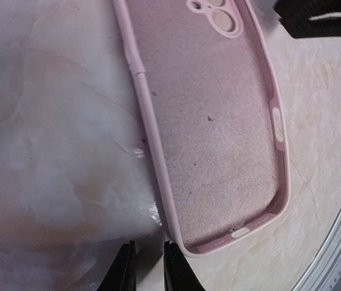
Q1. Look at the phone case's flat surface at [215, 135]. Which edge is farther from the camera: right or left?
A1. The right edge.

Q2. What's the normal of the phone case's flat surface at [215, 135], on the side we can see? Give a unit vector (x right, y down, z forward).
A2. (0.35, 0.06, -0.94)

